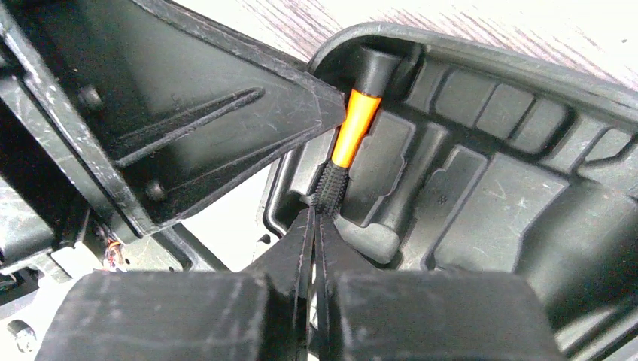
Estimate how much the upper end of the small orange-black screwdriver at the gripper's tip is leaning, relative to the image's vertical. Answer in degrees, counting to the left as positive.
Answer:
-21
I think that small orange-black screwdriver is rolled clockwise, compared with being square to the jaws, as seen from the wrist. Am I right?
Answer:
Yes.
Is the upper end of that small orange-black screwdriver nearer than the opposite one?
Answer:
Yes.
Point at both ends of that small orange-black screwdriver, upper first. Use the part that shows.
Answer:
(383, 51) and (321, 213)
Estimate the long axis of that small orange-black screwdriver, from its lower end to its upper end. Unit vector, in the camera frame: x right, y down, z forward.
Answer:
x=0.30, y=-0.82, z=-0.48
